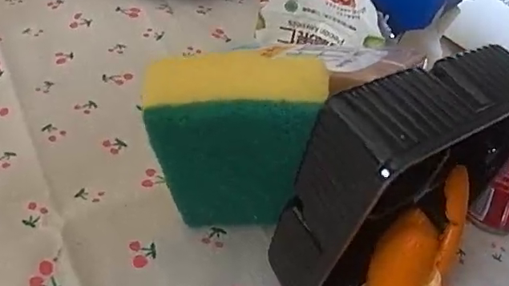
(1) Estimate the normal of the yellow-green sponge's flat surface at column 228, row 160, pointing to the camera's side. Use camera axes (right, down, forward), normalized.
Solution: x=0.03, y=0.83, z=-0.56
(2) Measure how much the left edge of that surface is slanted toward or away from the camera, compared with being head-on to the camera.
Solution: 1 deg toward the camera
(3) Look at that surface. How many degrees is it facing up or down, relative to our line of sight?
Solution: 58 deg down
